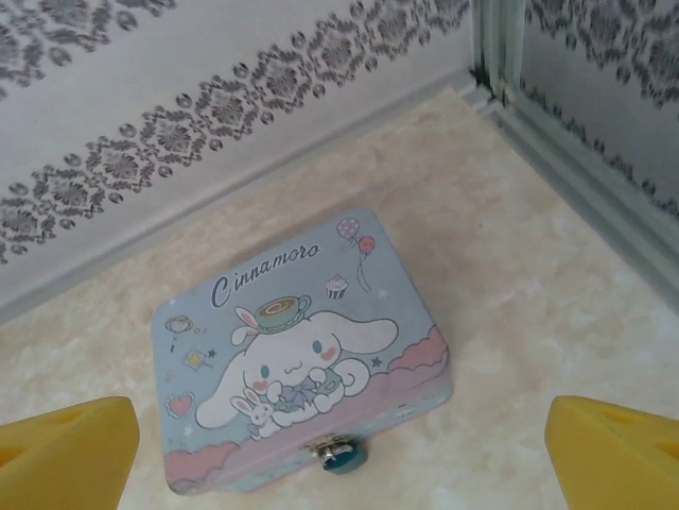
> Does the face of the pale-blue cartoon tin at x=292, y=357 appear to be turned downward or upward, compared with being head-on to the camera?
Up
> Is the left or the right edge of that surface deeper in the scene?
Left
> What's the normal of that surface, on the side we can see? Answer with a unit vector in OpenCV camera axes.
(-0.28, -0.48, -0.83)
